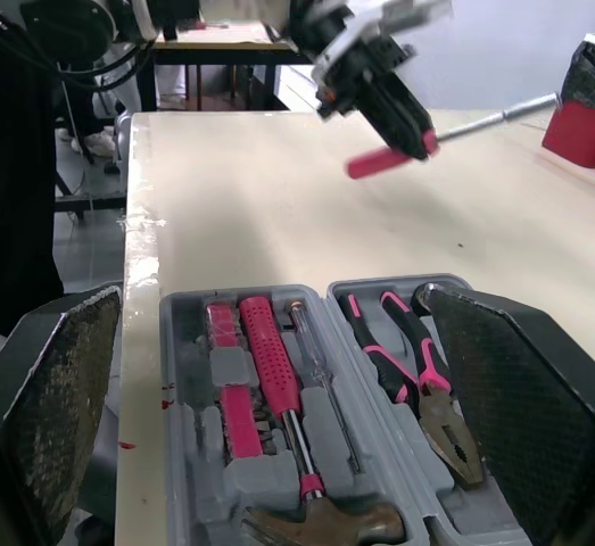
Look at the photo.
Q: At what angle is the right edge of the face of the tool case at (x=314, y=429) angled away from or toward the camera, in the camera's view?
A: 6 degrees away.
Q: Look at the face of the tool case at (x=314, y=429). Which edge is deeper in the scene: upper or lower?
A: Upper.
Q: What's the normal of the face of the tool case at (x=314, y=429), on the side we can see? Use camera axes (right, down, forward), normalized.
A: x=0.04, y=-0.78, z=-0.62
